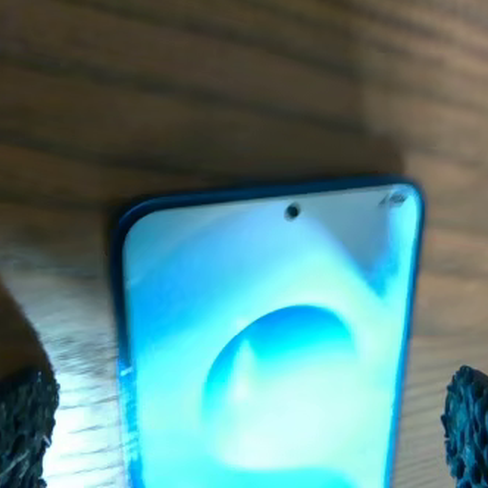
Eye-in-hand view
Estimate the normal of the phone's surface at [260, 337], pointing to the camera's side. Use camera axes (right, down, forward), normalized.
(0.39, 0.31, -0.86)
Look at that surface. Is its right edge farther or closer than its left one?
farther
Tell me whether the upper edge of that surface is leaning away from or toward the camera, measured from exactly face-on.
toward
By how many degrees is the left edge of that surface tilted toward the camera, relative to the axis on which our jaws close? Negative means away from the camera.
24
